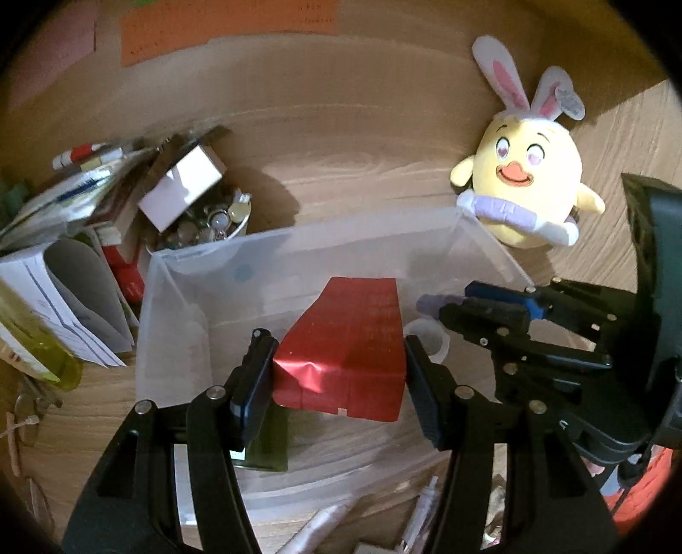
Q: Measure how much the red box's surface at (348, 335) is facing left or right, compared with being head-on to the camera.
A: right by 7°
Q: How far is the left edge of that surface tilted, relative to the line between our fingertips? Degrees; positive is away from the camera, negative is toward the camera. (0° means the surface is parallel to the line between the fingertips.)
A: -2
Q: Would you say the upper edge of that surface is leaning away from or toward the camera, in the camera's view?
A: away
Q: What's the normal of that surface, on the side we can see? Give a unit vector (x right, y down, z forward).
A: (0.05, -0.95, -0.32)
